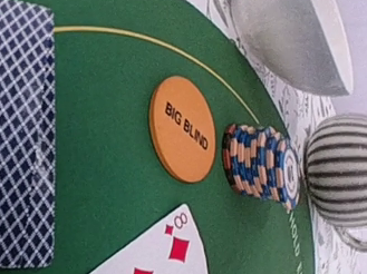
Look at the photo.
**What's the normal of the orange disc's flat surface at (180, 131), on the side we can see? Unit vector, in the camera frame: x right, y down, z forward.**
(0.81, -0.15, -0.57)

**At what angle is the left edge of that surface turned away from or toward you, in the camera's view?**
54° toward

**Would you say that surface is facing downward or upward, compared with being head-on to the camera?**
up

